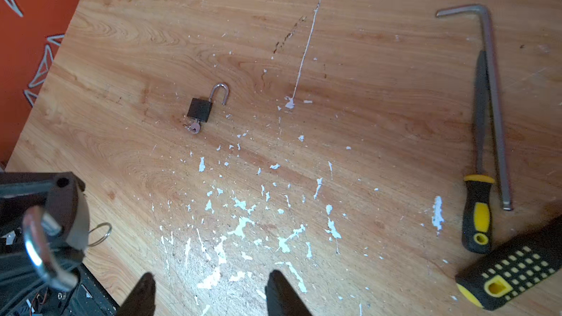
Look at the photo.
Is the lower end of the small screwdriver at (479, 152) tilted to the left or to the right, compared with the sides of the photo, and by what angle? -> left by 1°
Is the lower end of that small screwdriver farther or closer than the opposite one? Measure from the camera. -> closer
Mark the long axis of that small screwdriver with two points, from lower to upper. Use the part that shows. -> (476, 253) and (481, 50)
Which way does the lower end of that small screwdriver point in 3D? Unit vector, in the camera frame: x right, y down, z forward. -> (-0.20, 0.95, -0.24)
